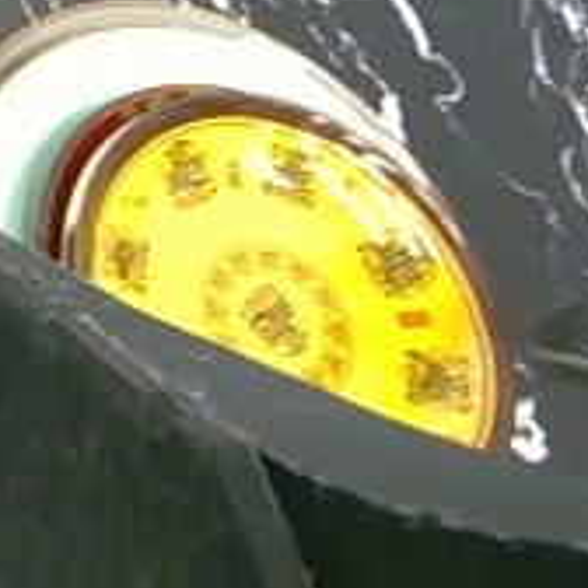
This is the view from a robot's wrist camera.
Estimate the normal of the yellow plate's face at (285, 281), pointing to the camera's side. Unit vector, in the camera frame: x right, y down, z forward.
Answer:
(0.60, -0.31, -0.74)
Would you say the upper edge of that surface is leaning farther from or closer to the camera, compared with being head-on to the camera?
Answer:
farther
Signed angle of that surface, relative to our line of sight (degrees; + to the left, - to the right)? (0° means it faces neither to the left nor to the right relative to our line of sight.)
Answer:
-39
